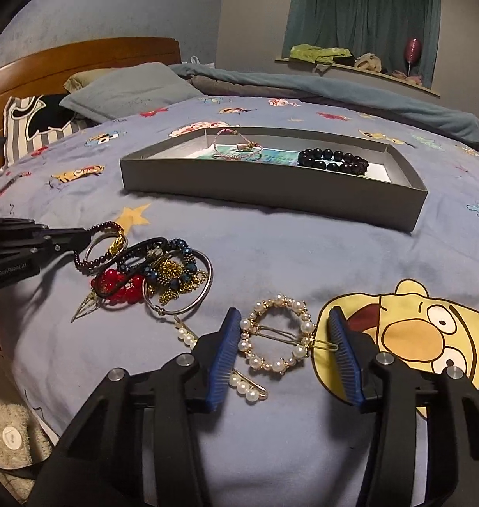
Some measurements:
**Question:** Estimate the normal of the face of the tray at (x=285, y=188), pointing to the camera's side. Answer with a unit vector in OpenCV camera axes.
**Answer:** [-0.38, 0.60, -0.70]

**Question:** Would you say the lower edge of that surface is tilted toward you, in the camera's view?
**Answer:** No

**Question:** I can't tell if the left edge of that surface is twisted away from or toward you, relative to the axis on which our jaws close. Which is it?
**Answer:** Away

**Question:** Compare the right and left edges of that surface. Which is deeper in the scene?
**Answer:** Left

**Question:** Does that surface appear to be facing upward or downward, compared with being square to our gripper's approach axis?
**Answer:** Down

